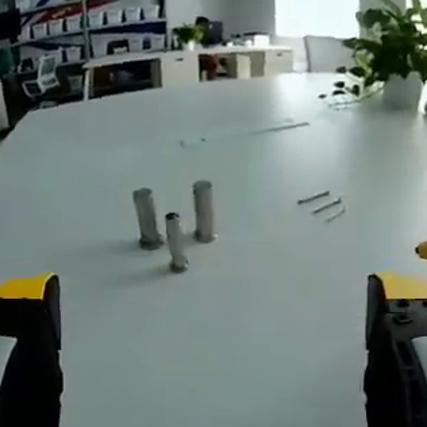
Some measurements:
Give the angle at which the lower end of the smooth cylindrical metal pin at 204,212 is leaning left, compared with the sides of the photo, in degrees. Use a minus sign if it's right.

-4

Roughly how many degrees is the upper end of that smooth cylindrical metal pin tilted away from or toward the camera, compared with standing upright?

away by 3°

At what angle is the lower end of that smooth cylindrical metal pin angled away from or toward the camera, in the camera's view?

away by 34°

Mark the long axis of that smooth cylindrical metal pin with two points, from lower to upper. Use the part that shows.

206,242 and 202,181

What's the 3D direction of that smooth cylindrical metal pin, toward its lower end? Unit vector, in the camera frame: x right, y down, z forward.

(0.04, 0.83, 0.56)

